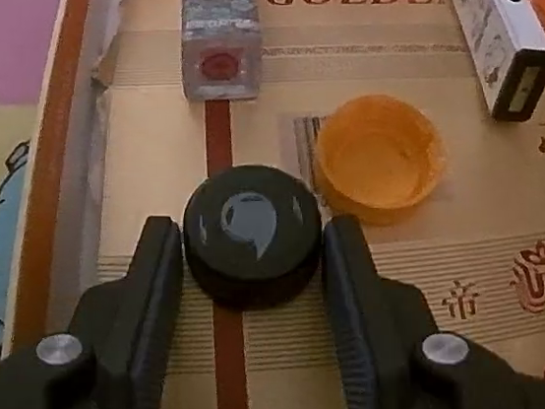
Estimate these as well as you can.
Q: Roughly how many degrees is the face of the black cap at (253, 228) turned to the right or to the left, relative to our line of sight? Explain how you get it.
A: Normal (right, down, forward): [0.06, -0.41, -0.91]
Result: to the right by 2 deg
